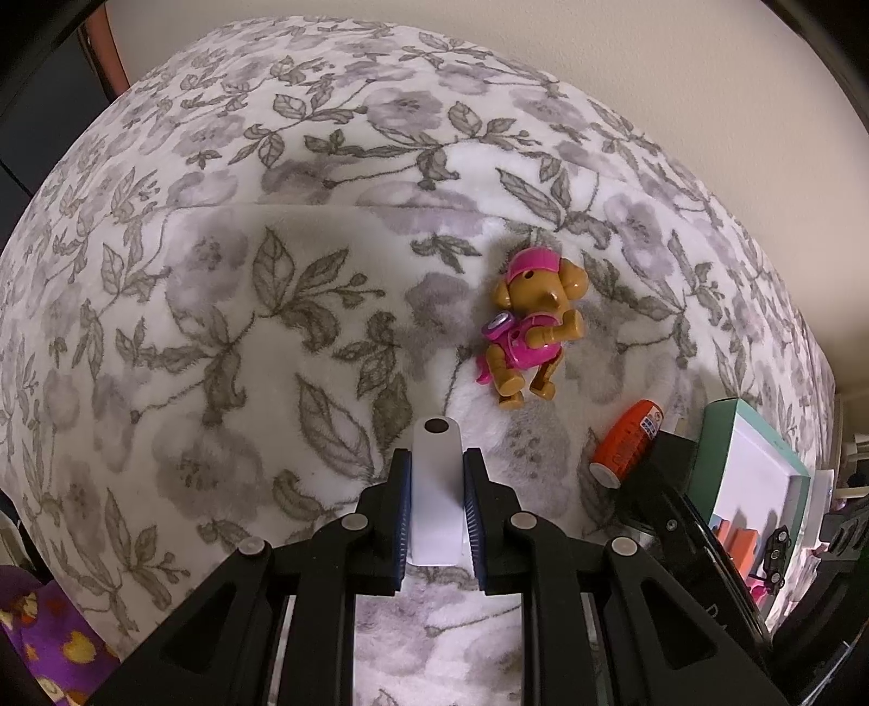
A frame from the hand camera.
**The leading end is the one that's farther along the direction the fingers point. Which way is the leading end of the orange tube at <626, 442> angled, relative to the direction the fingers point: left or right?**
right

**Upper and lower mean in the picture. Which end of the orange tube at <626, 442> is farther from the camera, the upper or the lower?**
upper

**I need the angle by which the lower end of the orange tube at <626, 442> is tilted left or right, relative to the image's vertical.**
left by 35 deg

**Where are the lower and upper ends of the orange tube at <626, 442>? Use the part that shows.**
<597, 482> and <653, 401>

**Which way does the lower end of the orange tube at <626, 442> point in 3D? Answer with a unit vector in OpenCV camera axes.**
x=-0.72, y=0.65, z=-0.25

